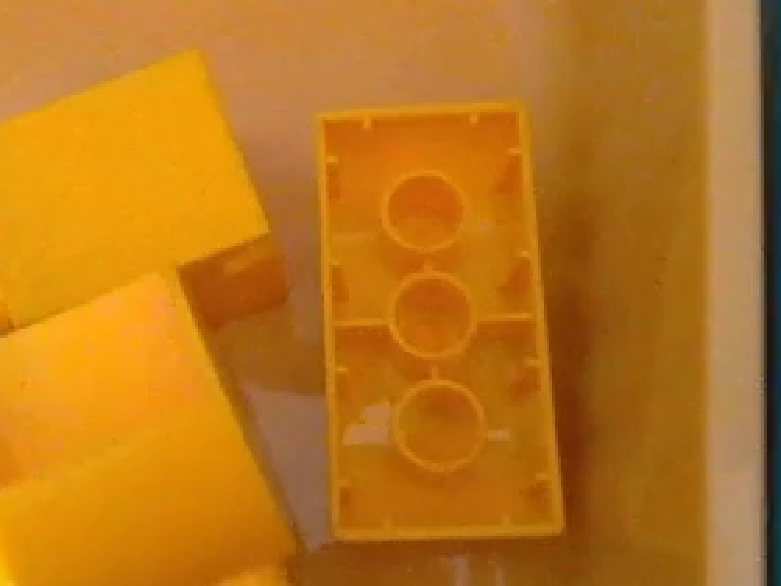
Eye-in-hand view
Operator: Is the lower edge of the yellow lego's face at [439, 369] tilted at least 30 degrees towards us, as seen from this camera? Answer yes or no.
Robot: No.
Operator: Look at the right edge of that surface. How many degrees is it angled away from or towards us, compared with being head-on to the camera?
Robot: 4 degrees away from us.
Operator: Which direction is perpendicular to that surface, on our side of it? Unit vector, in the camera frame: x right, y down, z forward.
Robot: (0.03, -0.32, -0.95)
